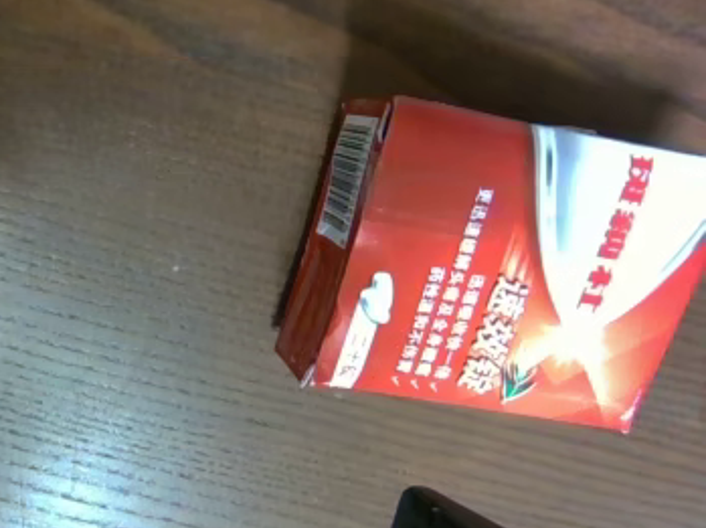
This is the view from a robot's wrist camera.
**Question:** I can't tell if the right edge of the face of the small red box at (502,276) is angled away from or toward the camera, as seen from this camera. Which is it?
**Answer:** away from the camera

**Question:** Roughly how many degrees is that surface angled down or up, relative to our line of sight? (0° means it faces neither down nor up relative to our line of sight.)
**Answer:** 17 degrees down

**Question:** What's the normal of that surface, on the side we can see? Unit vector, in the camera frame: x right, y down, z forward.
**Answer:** (0.39, 0.23, -0.89)

